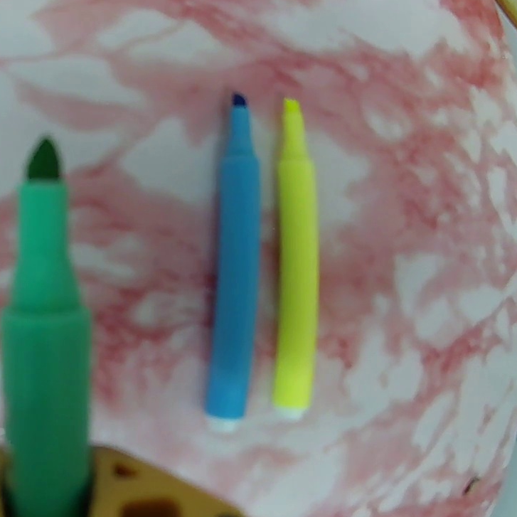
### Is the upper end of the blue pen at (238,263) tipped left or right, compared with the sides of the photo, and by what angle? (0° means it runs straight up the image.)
3 deg right

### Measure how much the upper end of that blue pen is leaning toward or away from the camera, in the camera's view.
4 deg away

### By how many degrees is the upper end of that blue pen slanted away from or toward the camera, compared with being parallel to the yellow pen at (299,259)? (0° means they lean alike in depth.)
1 deg away

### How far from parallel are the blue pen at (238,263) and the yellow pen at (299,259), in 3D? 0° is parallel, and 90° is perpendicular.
3 deg

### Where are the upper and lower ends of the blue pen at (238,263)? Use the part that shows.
(238,94) and (221,430)

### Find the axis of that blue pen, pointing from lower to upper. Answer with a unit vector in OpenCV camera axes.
x=0.04, y=-1.00, z=0.08

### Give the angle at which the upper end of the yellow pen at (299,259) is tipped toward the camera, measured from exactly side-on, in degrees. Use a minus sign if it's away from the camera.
-4

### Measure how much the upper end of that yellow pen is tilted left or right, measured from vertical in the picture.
0 deg

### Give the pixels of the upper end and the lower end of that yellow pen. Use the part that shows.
(289,99) and (289,418)

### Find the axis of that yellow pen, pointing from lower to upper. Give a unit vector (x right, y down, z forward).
x=0.00, y=-1.00, z=0.06

